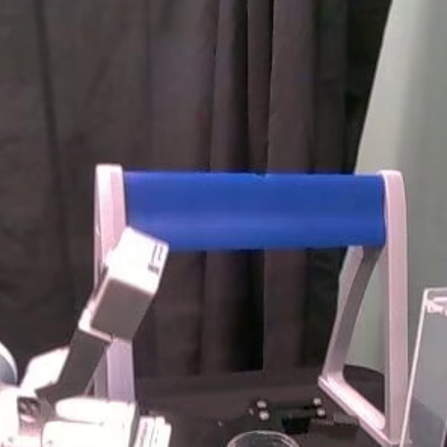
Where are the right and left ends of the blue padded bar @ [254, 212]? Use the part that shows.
[386, 212] and [124, 213]

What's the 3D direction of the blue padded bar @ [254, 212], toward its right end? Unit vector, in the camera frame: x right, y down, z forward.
(0.94, -0.01, 0.33)

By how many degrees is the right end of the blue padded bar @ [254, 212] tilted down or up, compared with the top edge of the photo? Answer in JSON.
{"direction": "none", "degrees": 0}

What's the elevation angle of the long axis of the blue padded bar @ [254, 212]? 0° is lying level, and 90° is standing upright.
1°.

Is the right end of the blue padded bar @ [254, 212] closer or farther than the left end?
Farther.

